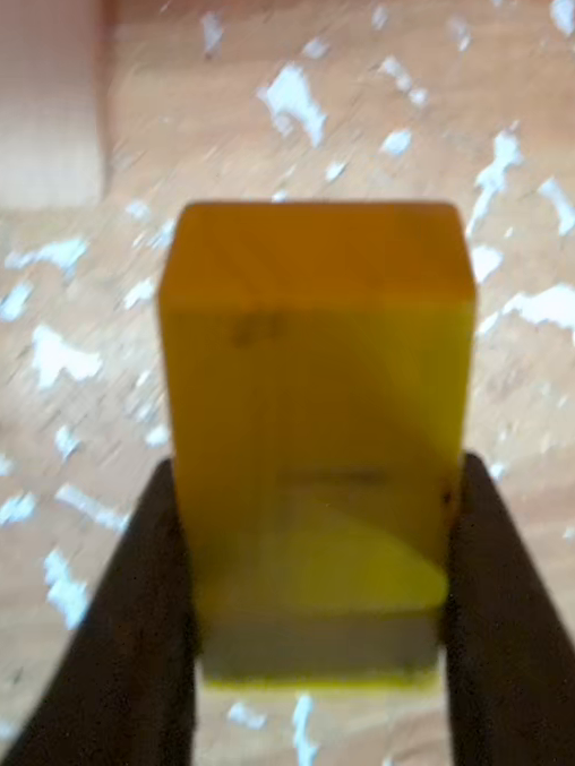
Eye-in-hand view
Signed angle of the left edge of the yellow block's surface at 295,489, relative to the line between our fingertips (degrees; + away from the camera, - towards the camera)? -2
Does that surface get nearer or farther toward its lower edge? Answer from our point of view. Farther
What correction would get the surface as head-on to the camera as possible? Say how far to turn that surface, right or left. 0°
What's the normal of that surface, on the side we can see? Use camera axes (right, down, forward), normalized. [-0.01, 0.68, -0.73]
